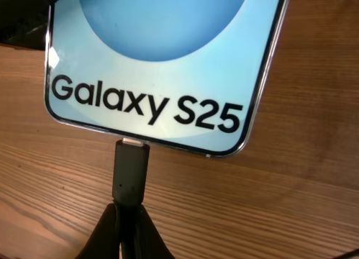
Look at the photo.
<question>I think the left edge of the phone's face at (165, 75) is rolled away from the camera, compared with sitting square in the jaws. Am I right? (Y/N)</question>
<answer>Y</answer>
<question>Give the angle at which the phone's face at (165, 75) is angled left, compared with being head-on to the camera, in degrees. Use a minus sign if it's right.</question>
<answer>4</answer>
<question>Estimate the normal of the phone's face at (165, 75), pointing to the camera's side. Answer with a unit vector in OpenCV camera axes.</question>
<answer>[-0.01, 0.25, -0.97]</answer>
